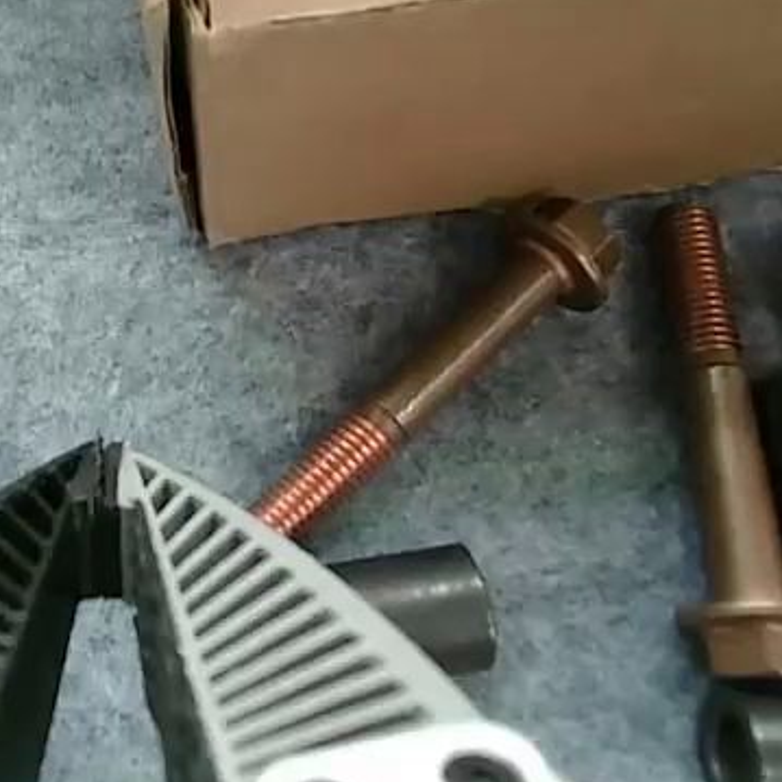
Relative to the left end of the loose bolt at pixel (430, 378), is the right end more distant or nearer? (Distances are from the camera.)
More distant

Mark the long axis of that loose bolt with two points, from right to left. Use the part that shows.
(605, 218) and (269, 527)

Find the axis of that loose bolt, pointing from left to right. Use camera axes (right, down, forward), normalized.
(0.70, -0.66, 0.25)

